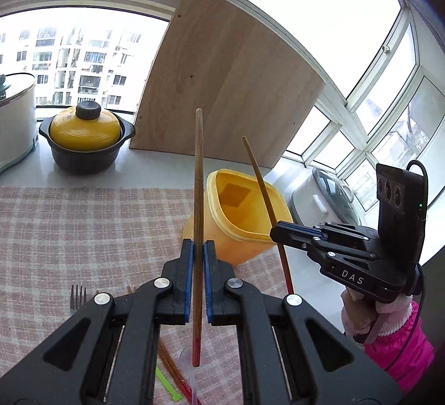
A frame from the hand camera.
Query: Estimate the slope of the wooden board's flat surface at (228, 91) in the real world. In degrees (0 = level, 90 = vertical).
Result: 83°
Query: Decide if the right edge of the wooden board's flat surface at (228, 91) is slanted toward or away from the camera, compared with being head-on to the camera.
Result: away
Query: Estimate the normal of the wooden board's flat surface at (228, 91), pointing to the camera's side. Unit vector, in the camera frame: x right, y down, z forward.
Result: (0.44, 0.73, -0.53)
